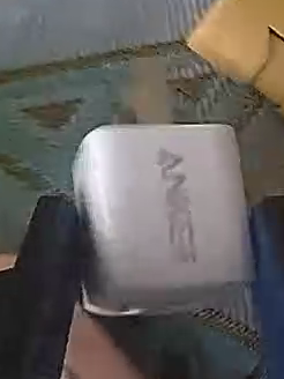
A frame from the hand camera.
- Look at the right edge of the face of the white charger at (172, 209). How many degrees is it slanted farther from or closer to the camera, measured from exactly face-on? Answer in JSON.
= {"direction": "farther", "degrees": 12}
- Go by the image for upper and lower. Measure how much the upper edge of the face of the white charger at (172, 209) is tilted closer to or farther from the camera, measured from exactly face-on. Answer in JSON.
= {"direction": "farther", "degrees": 9}
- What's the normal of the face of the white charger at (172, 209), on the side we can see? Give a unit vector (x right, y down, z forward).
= [0.16, -0.19, -0.97]
